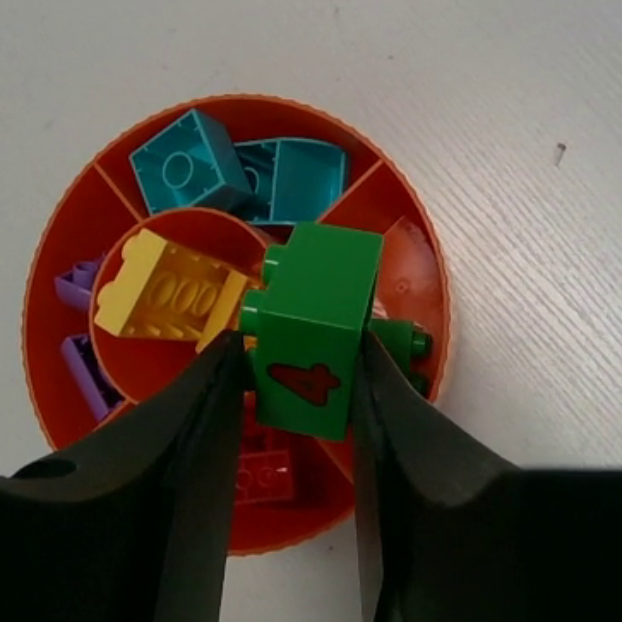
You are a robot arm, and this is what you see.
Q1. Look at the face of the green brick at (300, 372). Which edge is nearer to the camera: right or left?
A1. right

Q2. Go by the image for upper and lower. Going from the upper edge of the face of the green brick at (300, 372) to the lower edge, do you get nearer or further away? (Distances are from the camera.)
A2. further away

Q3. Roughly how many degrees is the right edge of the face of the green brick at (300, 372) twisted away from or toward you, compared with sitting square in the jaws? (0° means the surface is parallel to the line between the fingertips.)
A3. 11° toward

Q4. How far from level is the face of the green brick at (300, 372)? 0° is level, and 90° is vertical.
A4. 39°

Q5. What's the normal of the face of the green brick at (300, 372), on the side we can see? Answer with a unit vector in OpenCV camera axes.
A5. [-0.22, 0.57, -0.79]

